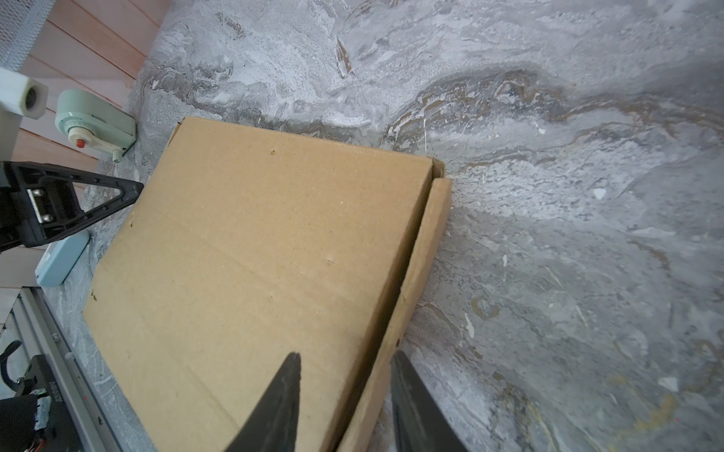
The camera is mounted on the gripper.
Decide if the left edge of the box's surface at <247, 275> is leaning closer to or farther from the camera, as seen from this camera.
farther from the camera
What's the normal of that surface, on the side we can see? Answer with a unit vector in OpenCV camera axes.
(-0.35, -0.32, -0.88)
